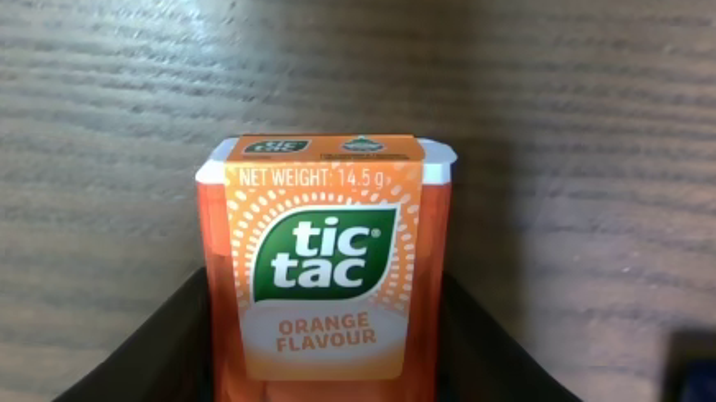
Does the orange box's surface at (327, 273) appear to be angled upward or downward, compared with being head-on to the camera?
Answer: downward
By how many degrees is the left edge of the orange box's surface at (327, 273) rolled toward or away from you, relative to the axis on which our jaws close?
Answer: 2° toward me
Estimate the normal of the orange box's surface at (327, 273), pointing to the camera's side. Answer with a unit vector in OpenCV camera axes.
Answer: [0.05, 0.35, -0.94]
